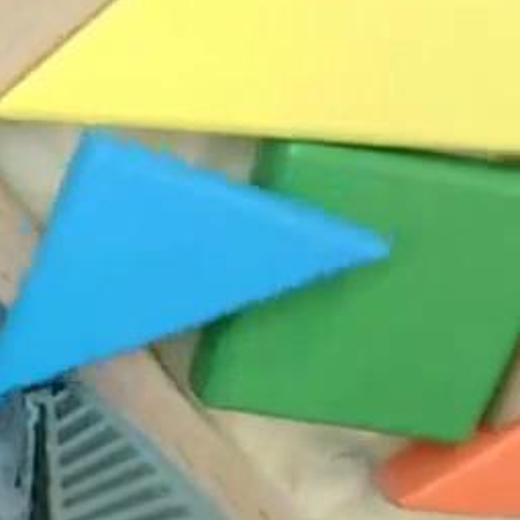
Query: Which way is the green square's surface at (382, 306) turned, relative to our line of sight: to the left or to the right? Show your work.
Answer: Normal (right, down, forward): (0.28, 0.37, -0.88)
Result: Right
